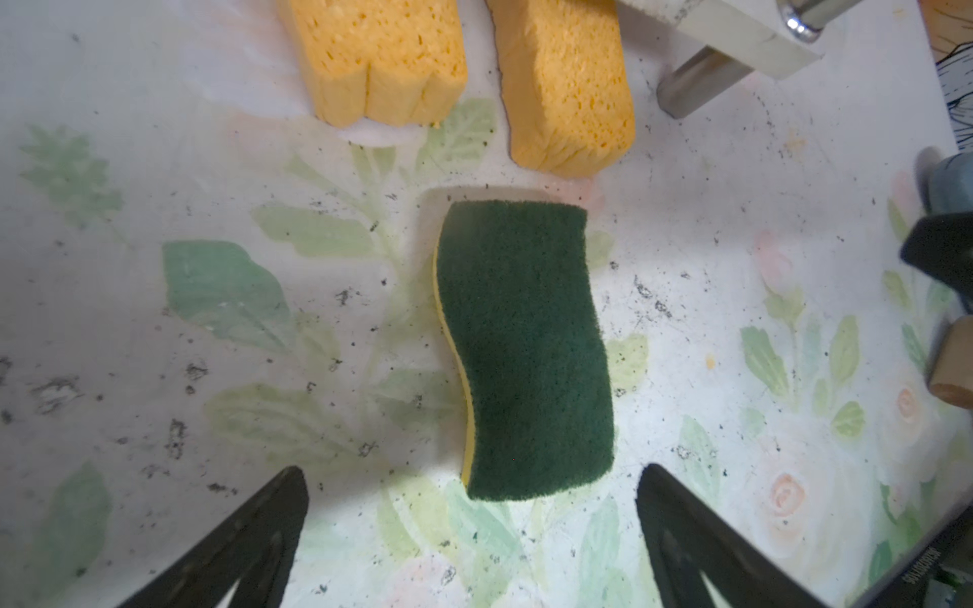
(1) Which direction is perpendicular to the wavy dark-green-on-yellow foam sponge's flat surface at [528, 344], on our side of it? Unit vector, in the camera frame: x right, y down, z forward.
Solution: (0.34, -0.11, -0.93)
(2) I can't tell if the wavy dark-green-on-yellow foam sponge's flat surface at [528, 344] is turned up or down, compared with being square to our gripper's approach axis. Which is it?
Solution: up
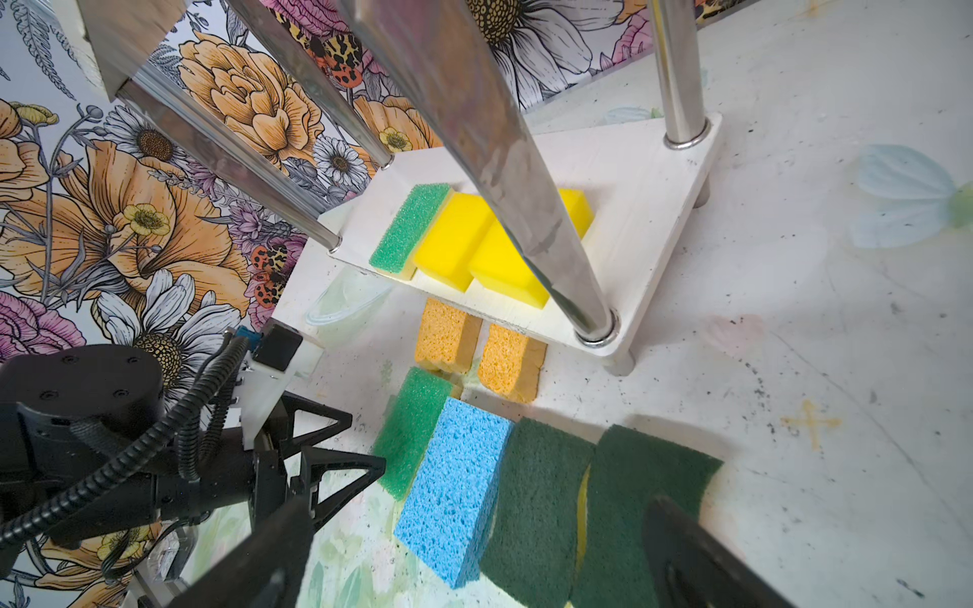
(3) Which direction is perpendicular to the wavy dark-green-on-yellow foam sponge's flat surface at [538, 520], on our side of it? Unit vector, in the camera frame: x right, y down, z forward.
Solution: (-0.49, -0.47, -0.73)
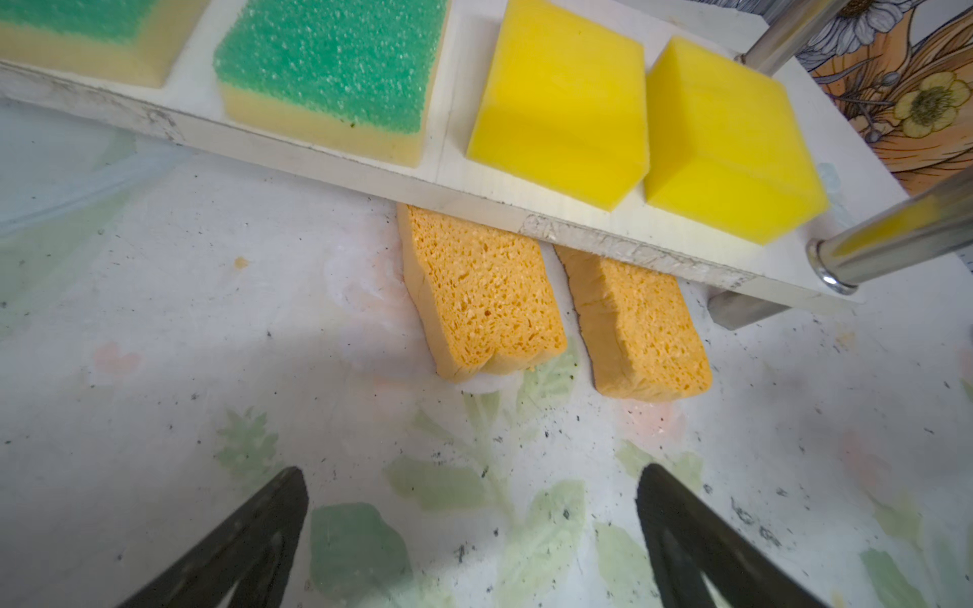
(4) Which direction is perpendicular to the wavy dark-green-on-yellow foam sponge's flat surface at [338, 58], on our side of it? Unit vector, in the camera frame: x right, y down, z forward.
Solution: (0.29, -0.35, -0.89)
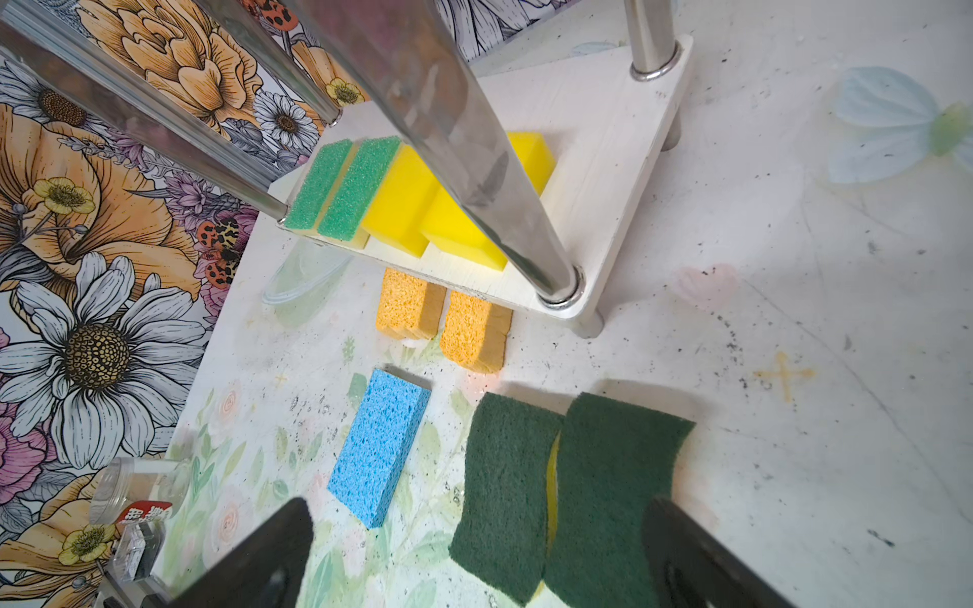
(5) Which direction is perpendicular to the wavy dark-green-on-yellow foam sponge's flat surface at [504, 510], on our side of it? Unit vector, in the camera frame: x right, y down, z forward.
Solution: (-0.48, -0.38, -0.79)
